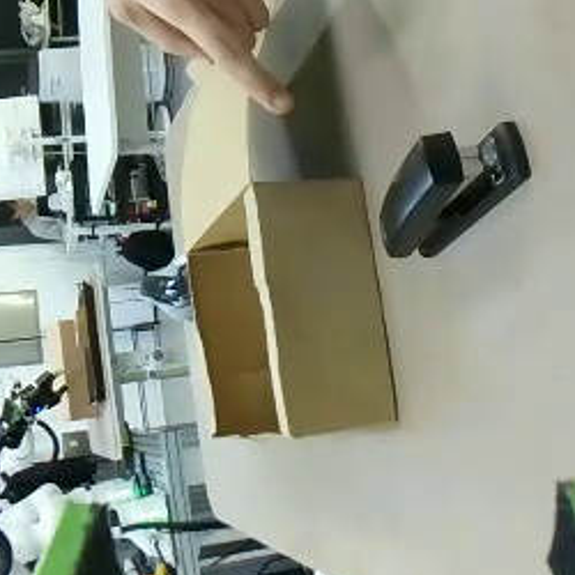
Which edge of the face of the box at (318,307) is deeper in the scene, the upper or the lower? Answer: the upper edge
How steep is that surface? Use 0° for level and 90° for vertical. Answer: 90 degrees
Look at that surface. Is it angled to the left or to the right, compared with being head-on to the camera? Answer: to the right
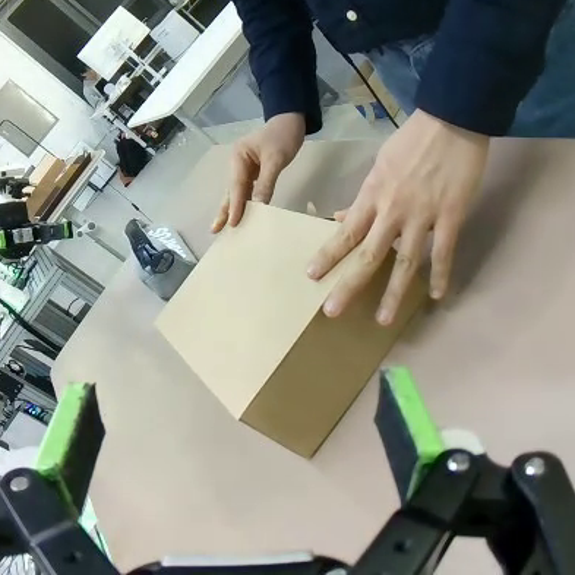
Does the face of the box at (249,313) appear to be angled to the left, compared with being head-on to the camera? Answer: yes
